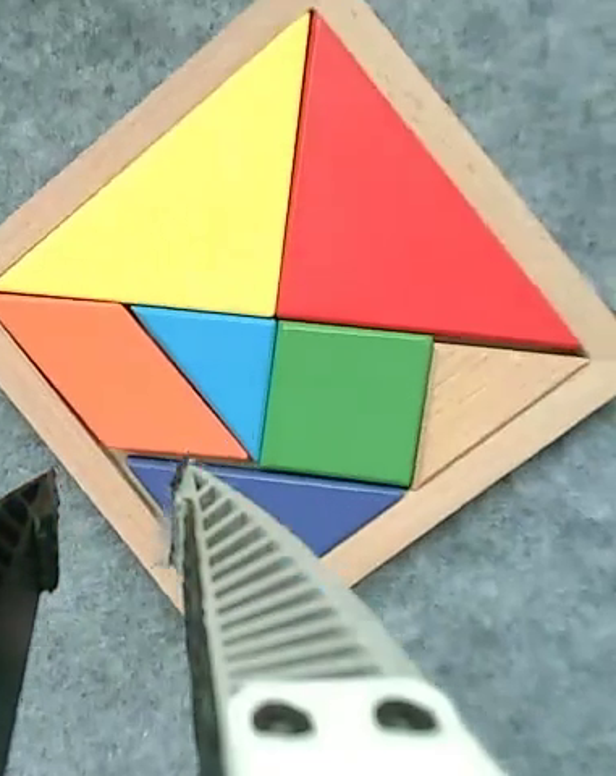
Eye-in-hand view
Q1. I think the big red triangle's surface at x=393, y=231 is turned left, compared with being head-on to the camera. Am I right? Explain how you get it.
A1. Normal (right, down, forward): (0.18, 0.08, -0.98)
Result: nope

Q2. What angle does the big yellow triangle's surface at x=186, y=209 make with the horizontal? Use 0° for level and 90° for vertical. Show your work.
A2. Normal (right, down, forward): (0.15, 0.08, -0.98)
Up: (0.17, 0.07, -0.98)
Result: 1°

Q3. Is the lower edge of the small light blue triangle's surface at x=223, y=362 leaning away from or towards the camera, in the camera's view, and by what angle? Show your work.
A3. Normal (right, down, forward): (0.17, 0.06, -0.98)
Result: away by 2°

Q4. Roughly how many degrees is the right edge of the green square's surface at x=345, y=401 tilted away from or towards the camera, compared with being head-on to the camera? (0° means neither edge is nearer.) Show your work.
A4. Normal (right, down, forward): (0.17, 0.07, -0.98)
Result: away by 13°

